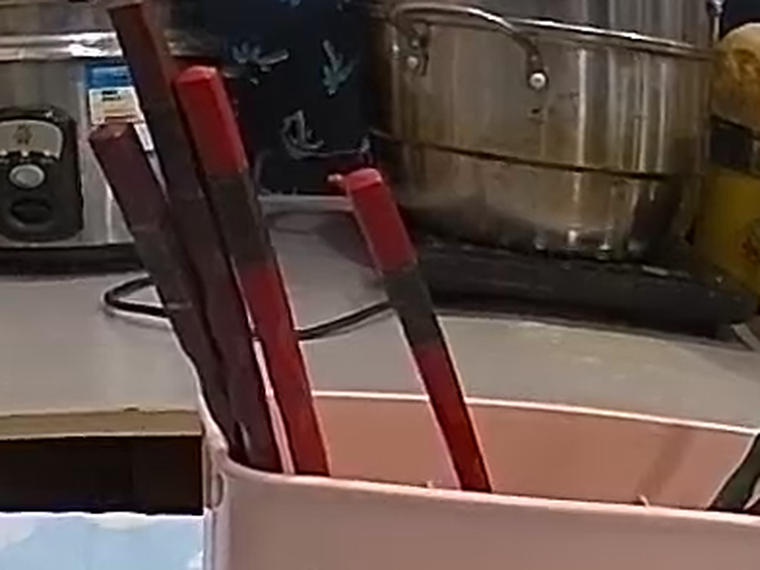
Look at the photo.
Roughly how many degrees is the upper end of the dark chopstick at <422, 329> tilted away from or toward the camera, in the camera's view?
Toward by 35 degrees
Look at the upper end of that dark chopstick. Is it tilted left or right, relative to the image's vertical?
Left
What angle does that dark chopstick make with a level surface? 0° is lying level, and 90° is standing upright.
62 degrees
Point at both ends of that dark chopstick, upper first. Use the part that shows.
<356, 168> and <479, 494>
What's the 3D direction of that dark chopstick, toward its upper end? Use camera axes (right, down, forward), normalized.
[-0.29, -0.80, -0.53]
